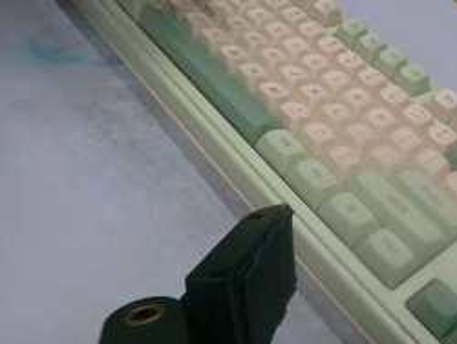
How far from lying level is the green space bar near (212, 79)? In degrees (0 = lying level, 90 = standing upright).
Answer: 1 degree.
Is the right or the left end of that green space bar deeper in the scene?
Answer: The left end.
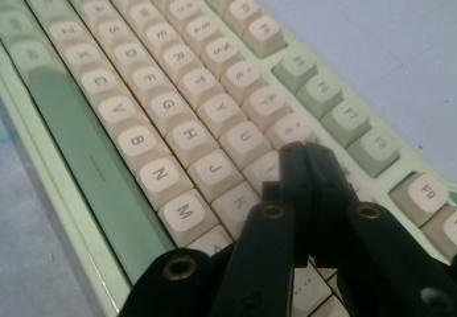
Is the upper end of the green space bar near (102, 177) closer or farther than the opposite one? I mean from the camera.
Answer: Farther.
